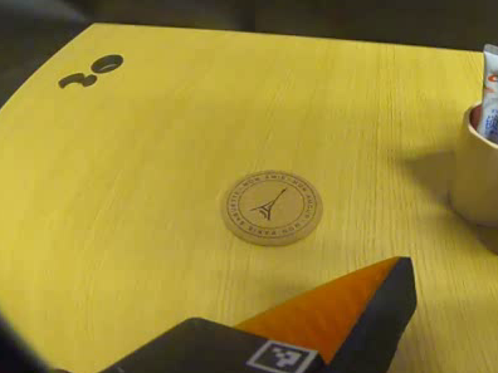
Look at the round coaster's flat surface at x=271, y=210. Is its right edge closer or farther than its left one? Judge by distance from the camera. closer
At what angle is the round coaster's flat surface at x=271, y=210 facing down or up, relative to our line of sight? up by 36 deg
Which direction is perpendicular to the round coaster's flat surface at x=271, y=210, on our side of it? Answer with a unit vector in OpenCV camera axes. [-0.16, -0.64, -0.75]
